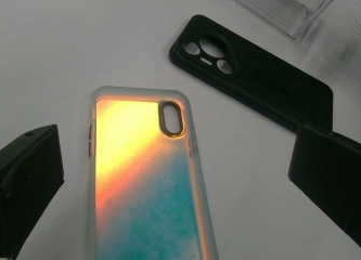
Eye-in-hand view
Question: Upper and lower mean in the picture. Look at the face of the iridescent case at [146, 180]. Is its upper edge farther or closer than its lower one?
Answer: Farther

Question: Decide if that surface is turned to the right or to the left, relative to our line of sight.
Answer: Right

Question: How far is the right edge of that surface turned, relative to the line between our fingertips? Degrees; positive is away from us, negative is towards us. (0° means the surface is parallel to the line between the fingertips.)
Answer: 14

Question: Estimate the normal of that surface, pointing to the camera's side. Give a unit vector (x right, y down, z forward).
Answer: [0.34, -0.45, -0.83]

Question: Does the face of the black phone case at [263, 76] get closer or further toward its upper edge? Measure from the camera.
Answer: Further

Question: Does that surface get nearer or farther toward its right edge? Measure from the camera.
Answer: Farther

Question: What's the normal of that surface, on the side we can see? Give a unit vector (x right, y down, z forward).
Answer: [0.34, -0.45, -0.82]

